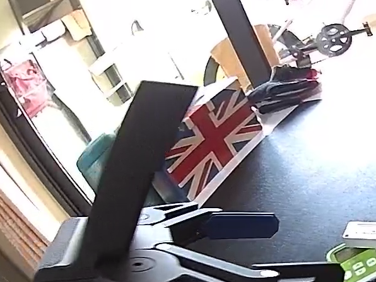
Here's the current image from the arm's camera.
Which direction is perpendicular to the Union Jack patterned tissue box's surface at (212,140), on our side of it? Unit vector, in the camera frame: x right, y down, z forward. x=0.45, y=-0.05, z=-0.89
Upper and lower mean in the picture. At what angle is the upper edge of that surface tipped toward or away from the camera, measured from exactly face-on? 3° away from the camera.
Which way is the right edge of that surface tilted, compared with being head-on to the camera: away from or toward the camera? Away from the camera.
